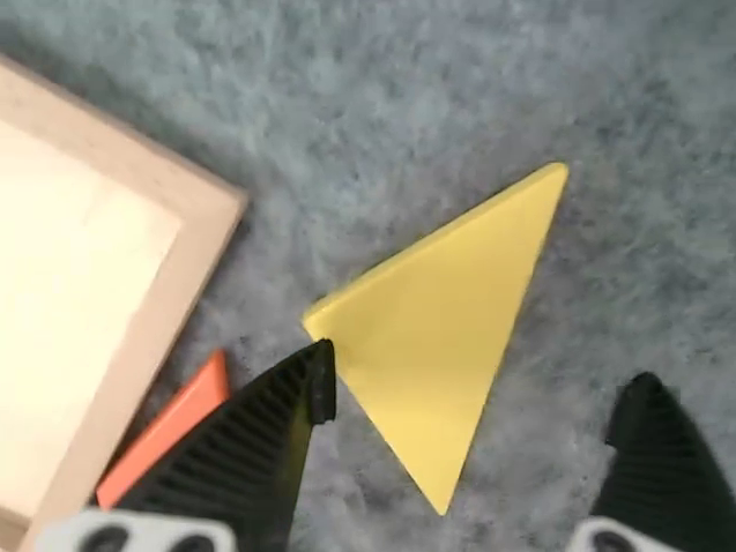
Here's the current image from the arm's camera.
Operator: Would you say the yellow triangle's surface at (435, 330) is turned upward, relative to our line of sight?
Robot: Nope
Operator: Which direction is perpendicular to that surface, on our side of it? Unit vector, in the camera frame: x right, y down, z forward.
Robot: x=0.05, y=0.32, z=-0.95
